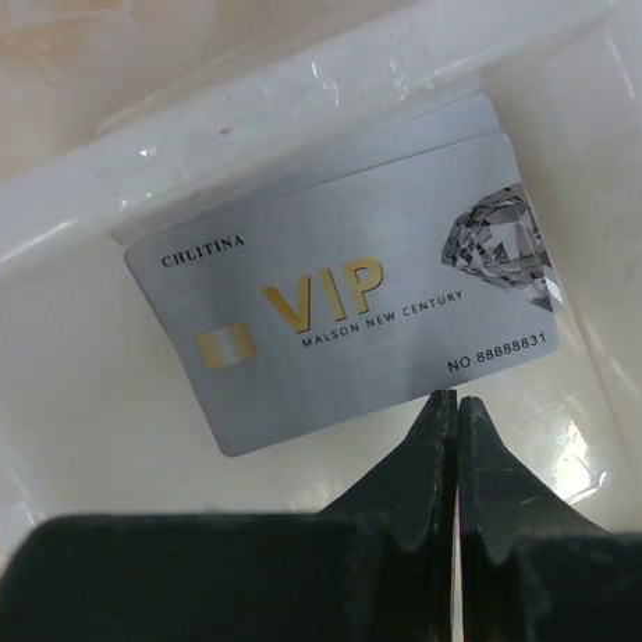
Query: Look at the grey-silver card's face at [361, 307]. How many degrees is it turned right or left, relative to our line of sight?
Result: 3° left
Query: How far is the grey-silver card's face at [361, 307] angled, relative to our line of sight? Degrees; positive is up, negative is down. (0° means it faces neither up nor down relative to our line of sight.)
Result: -12
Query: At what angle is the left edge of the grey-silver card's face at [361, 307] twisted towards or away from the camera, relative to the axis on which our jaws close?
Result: 6° towards the camera
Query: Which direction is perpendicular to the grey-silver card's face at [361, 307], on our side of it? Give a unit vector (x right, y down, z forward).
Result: x=-0.11, y=0.23, z=-0.97
